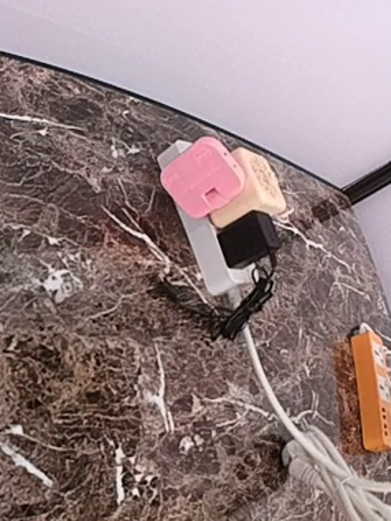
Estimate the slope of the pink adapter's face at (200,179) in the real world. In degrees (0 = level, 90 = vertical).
80°
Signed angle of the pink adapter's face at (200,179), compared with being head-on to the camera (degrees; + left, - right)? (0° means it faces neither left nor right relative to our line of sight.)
22
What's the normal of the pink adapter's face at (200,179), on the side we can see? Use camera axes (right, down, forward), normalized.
x=-0.39, y=0.20, z=-0.90
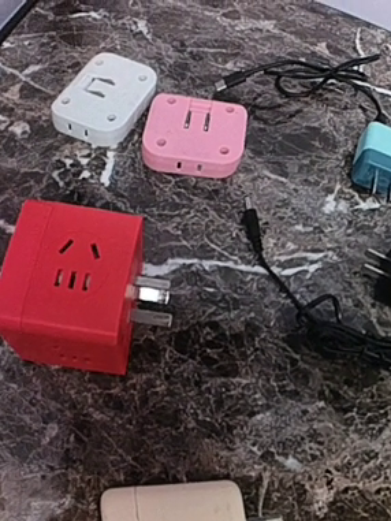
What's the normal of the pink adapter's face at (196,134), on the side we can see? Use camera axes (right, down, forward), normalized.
x=0.09, y=-0.43, z=-0.90
